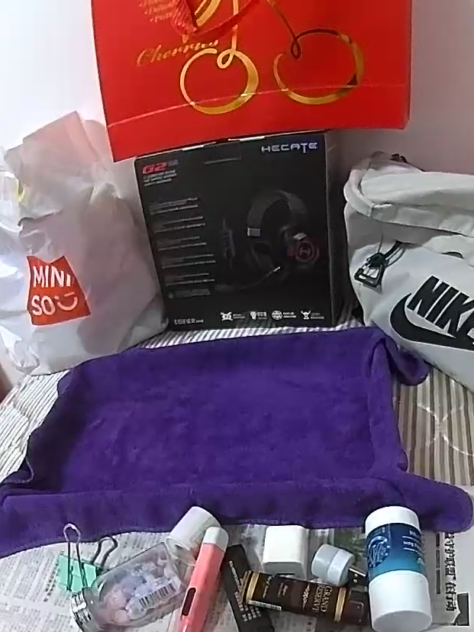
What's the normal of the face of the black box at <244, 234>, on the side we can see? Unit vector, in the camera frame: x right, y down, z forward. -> (-0.28, 0.48, -0.83)
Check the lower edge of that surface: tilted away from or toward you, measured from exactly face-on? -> Away from me
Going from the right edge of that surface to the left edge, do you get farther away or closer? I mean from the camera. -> Farther away
